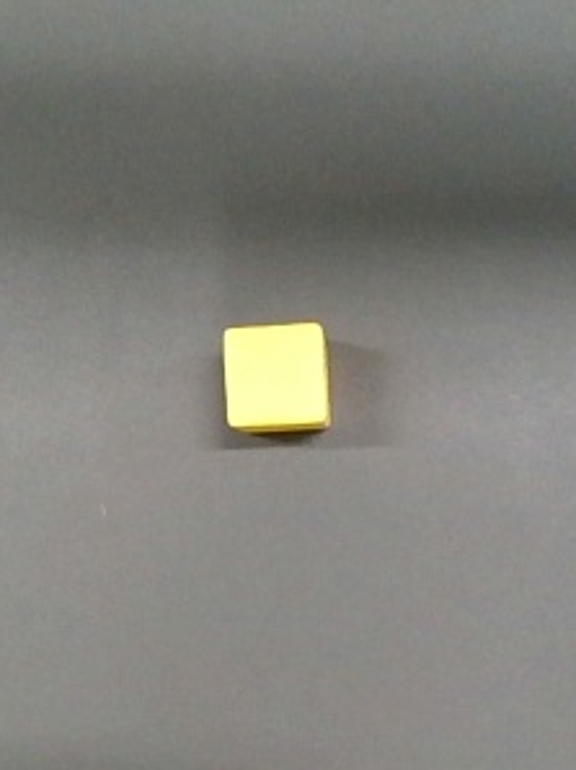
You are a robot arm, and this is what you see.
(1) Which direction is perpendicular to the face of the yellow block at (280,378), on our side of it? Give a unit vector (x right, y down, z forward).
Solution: (-0.05, -0.11, -0.99)
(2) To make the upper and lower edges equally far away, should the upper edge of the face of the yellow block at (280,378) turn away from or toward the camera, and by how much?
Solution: Turn it 7° toward the camera.
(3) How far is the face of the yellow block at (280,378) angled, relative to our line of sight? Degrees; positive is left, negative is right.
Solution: 3
